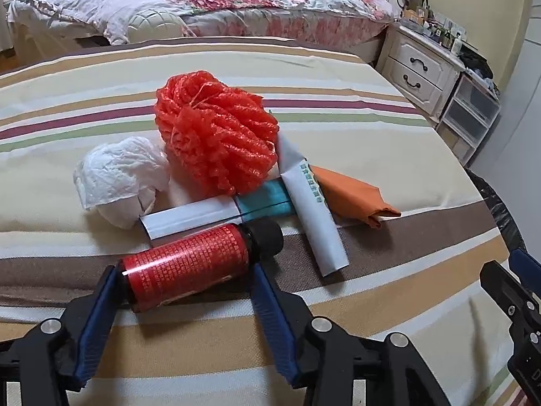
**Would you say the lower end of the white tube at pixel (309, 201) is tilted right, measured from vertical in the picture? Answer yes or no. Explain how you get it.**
Ends: lower (335, 271); upper (278, 134)
Result: Yes

